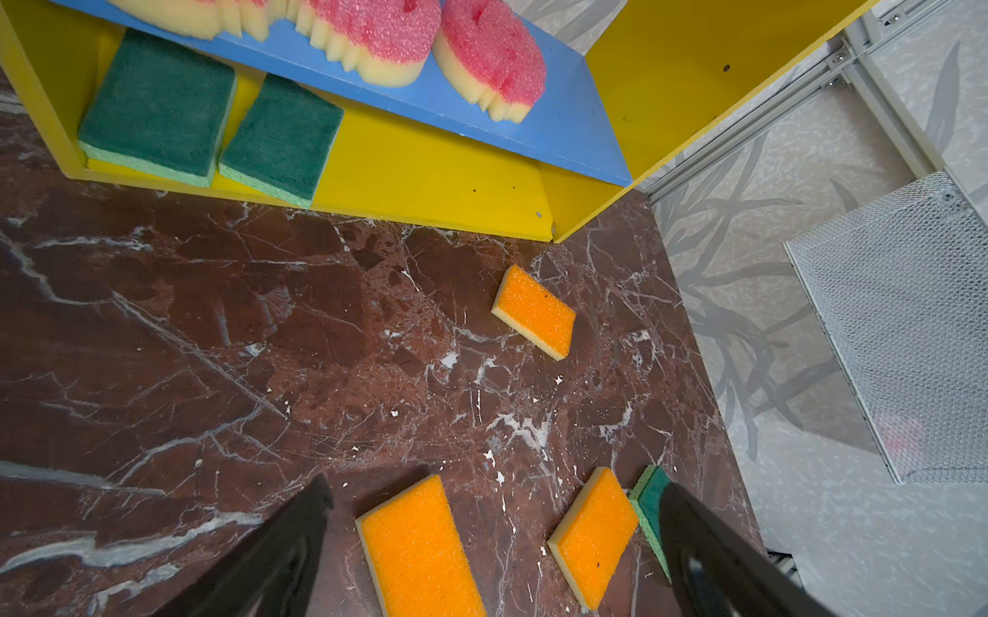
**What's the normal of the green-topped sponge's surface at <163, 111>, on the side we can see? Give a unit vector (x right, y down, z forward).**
(0.55, -0.34, -0.76)

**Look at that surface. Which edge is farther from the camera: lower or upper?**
upper

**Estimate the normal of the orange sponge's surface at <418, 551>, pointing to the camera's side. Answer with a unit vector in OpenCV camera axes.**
(0.54, -0.35, -0.77)

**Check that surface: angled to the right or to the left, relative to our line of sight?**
right

